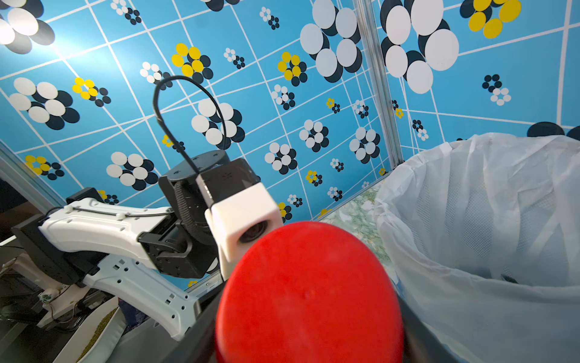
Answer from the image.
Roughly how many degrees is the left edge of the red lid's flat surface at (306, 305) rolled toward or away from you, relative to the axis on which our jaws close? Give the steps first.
Normal (right, down, forward): x=0.00, y=-0.57, z=-0.82
Line between the fingertips: x=1.00, y=0.01, z=-0.06
Result: 2 degrees toward me
